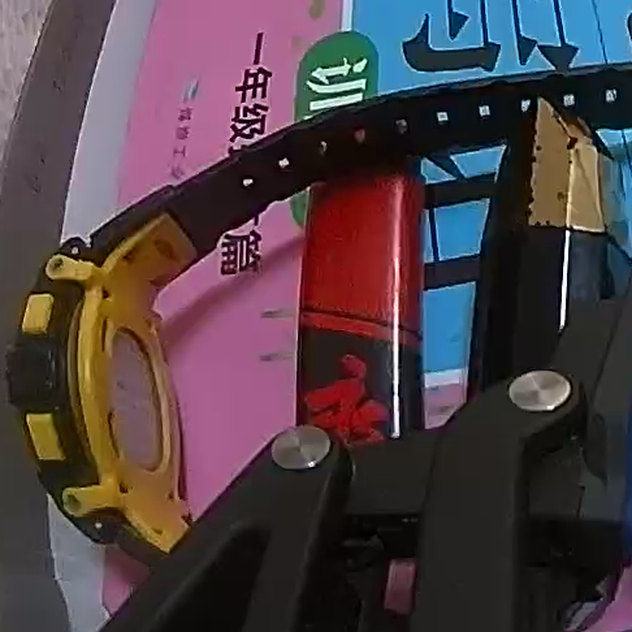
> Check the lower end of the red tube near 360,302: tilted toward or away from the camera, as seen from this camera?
toward the camera
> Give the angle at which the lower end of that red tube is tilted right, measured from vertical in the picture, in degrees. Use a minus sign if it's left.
0
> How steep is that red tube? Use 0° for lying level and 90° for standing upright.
1°
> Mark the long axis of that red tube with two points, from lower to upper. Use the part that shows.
364,444 and 365,160
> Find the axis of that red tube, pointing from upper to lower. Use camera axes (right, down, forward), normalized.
x=-0.06, y=0.95, z=-0.31
